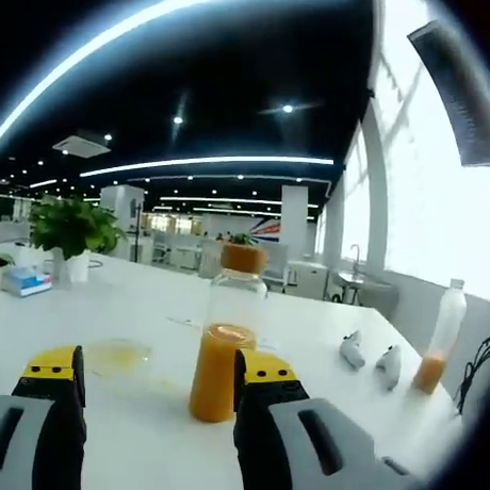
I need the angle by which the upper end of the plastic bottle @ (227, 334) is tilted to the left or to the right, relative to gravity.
to the right by 1 degree

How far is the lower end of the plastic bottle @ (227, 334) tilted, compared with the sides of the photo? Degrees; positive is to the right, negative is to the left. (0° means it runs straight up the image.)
-14

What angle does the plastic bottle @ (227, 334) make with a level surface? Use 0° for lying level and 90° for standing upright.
86 degrees

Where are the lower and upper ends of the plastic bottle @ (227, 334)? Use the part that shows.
(201, 420) and (243, 246)

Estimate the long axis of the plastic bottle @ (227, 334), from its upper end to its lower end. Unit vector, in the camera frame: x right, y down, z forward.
x=-0.14, y=0.99, z=-0.03

